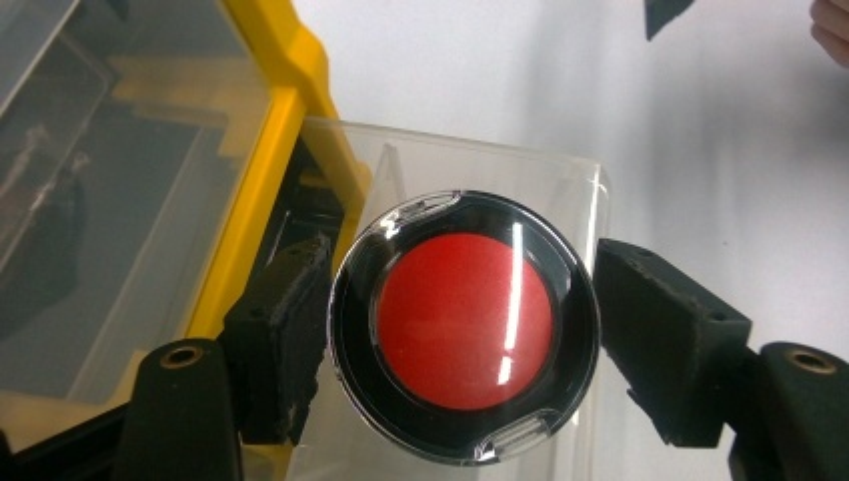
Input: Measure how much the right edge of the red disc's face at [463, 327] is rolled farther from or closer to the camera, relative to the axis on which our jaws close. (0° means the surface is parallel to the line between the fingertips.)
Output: 2° closer to the camera.
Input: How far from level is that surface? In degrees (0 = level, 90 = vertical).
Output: 5°.
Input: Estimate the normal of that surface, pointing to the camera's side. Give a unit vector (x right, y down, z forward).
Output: [-0.03, -0.31, -0.95]
